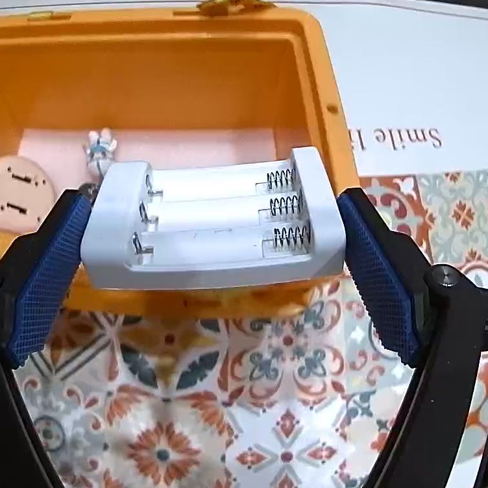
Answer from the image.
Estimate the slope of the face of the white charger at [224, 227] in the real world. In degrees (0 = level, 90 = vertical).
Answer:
3 deg
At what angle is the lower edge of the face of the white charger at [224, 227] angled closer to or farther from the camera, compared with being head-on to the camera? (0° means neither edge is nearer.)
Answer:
20 deg closer
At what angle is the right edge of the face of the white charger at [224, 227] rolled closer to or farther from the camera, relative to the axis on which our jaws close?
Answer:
3 deg closer
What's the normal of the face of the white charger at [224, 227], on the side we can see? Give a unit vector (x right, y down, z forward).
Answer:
x=0.01, y=-0.30, z=-0.95
